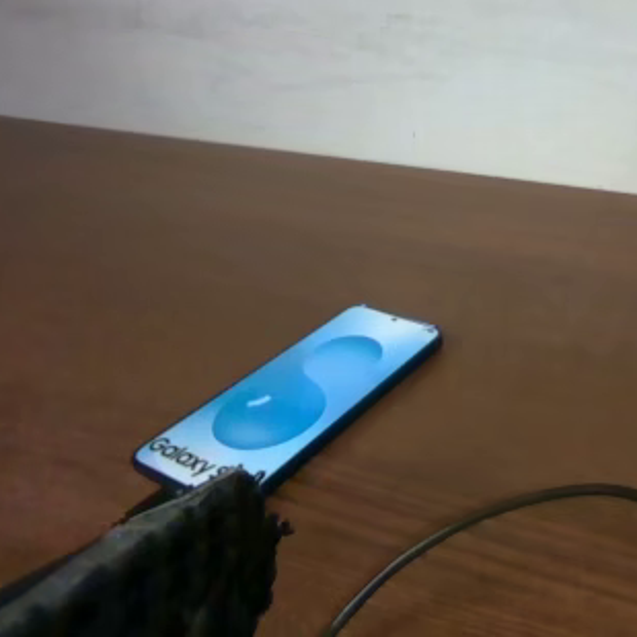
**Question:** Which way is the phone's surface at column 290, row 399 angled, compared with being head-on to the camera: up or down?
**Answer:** up

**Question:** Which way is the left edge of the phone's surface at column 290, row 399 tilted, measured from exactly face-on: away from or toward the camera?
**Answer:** away

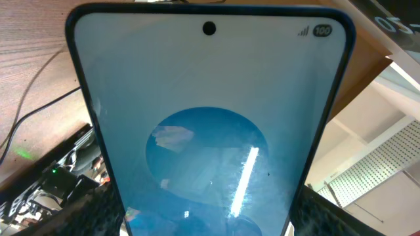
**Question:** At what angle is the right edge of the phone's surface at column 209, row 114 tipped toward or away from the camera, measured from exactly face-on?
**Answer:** toward by 1°

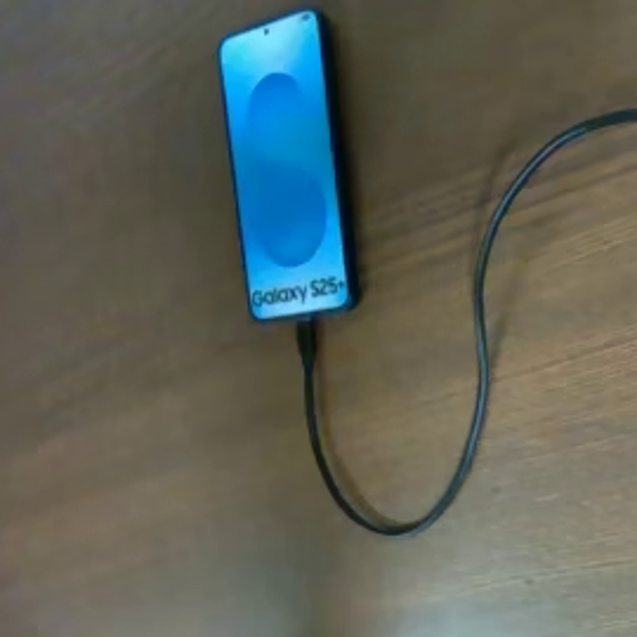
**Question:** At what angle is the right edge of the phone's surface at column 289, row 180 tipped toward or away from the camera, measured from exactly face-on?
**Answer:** toward by 46°

